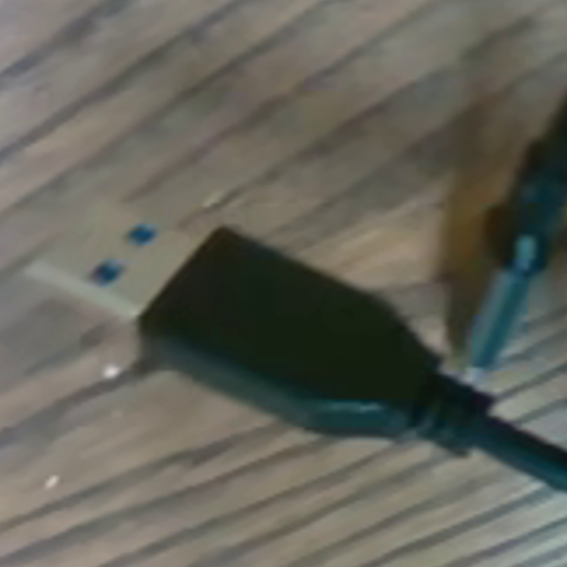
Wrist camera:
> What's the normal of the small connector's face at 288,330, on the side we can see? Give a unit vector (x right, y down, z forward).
[-0.23, -0.40, -0.89]
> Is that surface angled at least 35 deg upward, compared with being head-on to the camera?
No
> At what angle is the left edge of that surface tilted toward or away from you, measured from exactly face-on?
15 deg away from me
